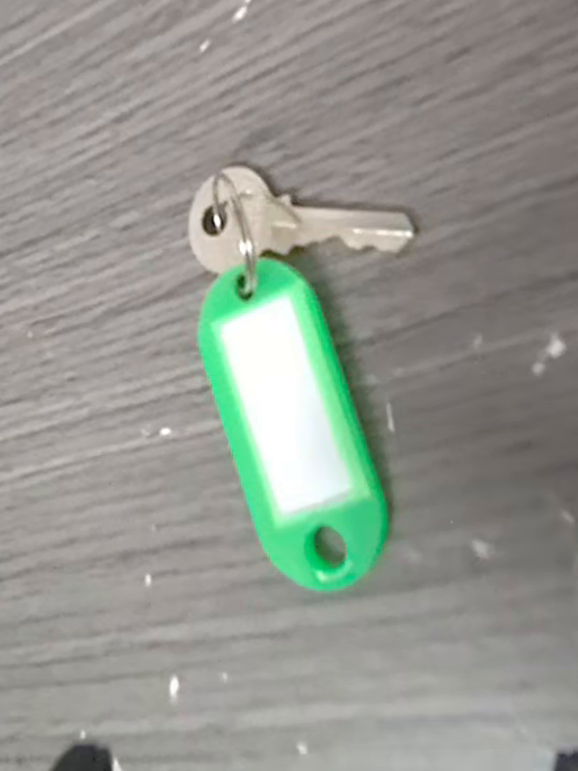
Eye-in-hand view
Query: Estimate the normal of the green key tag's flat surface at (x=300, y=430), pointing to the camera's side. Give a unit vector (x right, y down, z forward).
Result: [-0.53, 0.11, -0.84]
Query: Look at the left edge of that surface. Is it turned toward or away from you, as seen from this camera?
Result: away from me
